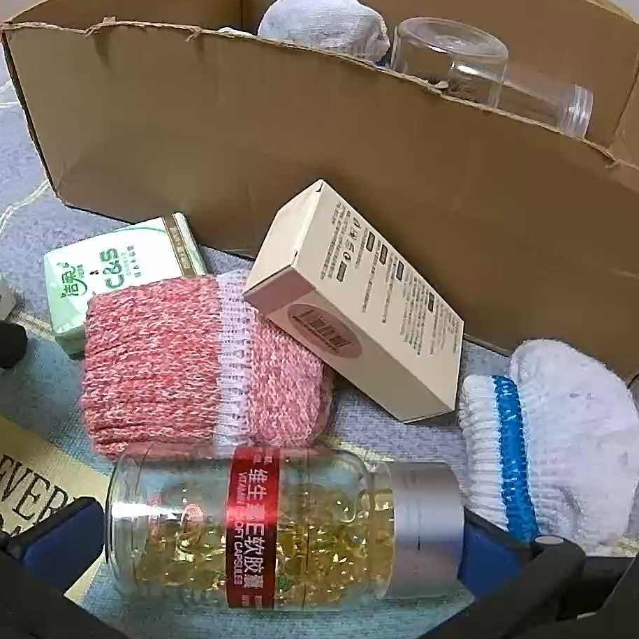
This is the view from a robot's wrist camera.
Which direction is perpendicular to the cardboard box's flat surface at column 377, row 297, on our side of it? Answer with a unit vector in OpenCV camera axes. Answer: (0.67, -0.29, -0.68)
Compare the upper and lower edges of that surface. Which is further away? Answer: upper
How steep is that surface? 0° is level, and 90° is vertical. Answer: 40 deg
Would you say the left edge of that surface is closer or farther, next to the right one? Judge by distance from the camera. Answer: closer
